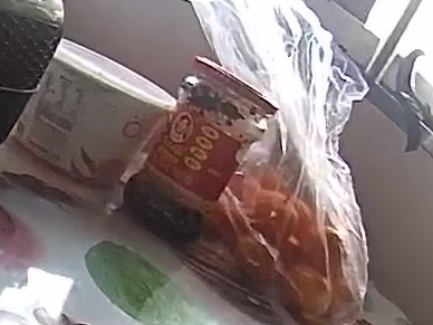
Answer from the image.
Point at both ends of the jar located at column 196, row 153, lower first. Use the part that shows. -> column 153, row 232 and column 237, row 76
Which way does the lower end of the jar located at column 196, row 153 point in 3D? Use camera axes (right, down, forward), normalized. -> x=-0.50, y=0.85, z=0.15
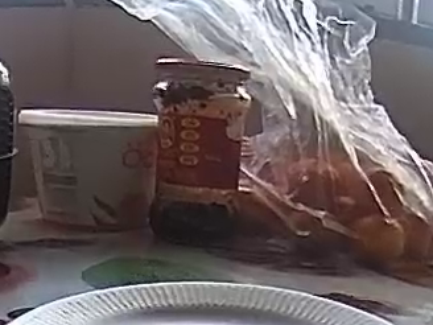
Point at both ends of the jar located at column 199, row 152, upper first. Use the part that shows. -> column 204, row 60 and column 192, row 244
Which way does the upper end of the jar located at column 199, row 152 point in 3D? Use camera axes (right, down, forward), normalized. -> x=0.10, y=-0.99, z=-0.07
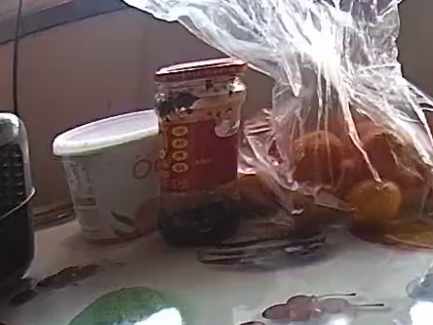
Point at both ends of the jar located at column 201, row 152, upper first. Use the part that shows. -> column 206, row 60 and column 201, row 245
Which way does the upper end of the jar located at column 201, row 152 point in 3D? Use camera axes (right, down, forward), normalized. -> x=-0.04, y=-0.97, z=-0.22
